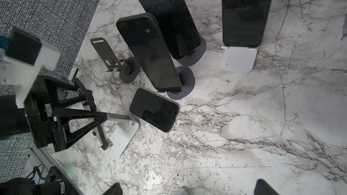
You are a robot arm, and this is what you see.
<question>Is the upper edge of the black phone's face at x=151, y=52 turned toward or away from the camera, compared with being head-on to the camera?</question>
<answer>Toward.</answer>
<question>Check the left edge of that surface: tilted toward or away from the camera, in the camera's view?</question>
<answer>Away.</answer>
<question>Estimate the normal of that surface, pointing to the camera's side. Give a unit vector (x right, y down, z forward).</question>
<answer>[-0.31, 0.80, -0.51]</answer>
